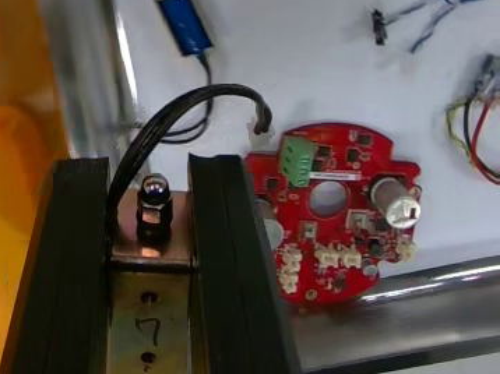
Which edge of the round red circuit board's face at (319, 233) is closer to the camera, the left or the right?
the left edge
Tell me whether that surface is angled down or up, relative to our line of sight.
down
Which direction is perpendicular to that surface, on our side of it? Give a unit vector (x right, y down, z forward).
(0.26, 0.54, -0.80)
